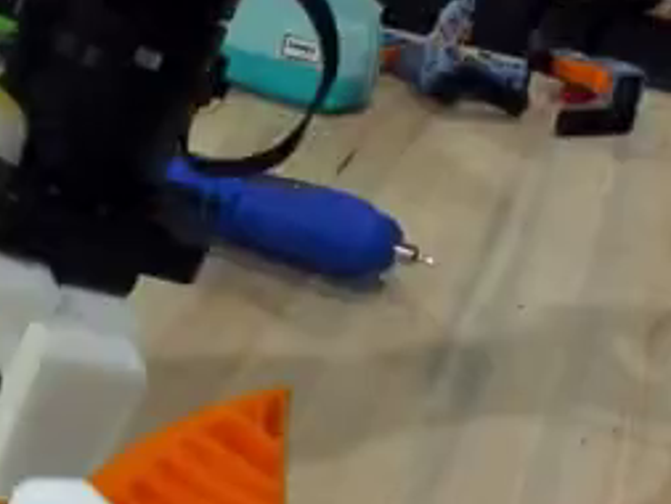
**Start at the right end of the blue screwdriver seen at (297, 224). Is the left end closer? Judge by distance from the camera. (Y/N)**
N

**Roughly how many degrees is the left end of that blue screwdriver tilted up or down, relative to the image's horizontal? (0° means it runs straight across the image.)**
Up by 18°.

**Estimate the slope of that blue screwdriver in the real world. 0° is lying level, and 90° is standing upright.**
1°.

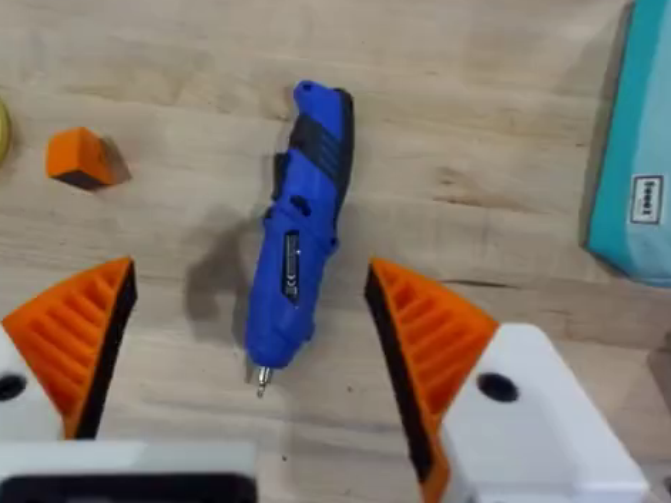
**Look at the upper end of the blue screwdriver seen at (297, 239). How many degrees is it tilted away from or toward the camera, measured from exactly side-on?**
Away from the camera by 6°.

